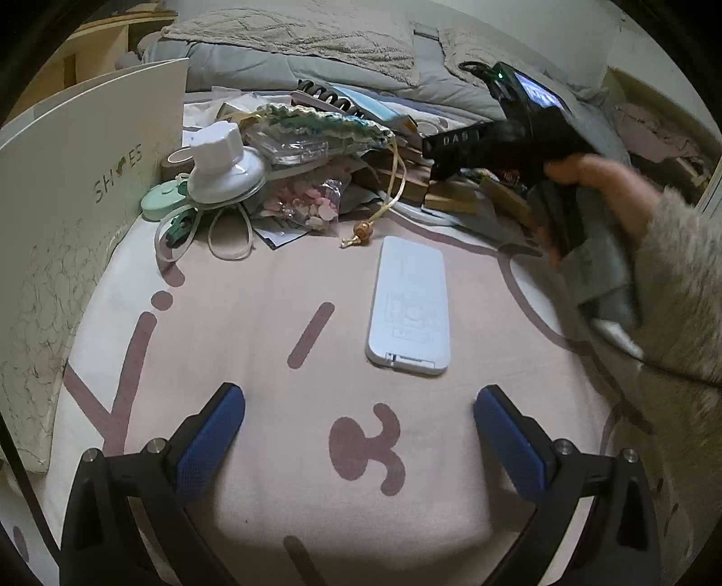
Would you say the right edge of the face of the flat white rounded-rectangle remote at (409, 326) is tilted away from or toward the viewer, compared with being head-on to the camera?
Away.

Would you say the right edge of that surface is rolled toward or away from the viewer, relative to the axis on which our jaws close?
Away.

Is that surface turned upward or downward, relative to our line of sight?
Up.

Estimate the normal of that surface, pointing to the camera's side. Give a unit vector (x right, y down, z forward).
(0.17, -0.65, -0.74)

